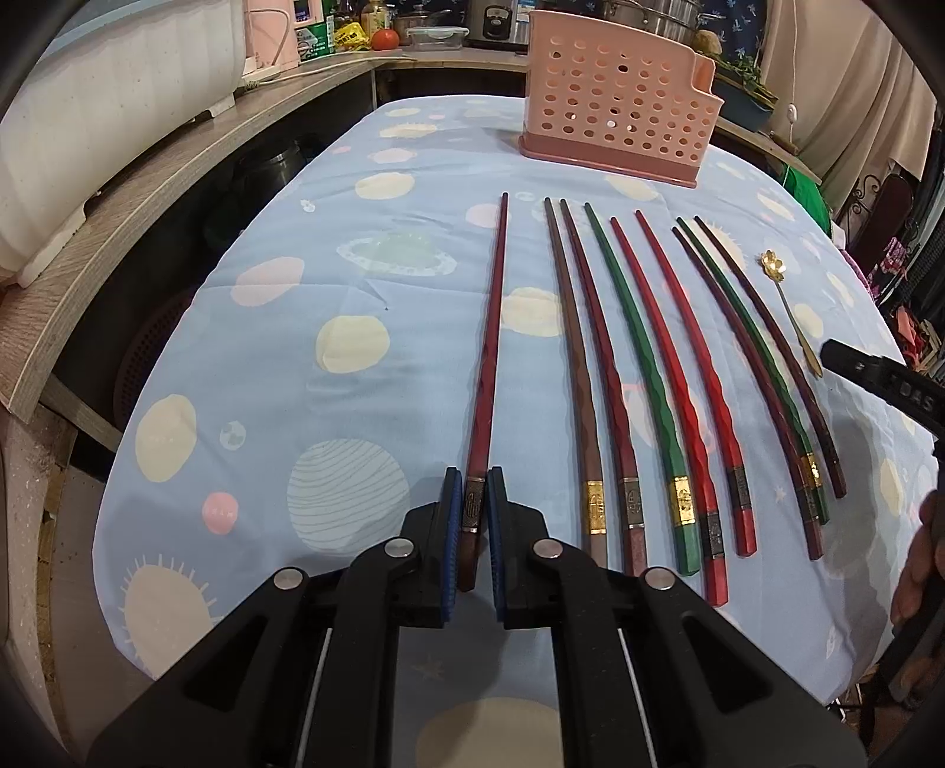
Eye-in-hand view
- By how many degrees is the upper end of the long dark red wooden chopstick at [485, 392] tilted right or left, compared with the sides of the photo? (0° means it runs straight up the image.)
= 6 deg right
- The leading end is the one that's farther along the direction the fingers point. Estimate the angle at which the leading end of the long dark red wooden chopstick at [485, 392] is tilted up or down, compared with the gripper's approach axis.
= 43 deg up
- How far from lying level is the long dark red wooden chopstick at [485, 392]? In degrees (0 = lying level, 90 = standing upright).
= 0 deg
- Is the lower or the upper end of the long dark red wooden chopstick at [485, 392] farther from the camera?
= upper
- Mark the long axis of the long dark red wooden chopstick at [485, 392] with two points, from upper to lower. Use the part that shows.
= [504, 192] and [463, 590]
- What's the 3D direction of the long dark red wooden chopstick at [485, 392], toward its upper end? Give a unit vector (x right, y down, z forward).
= [0.11, -0.84, 0.53]
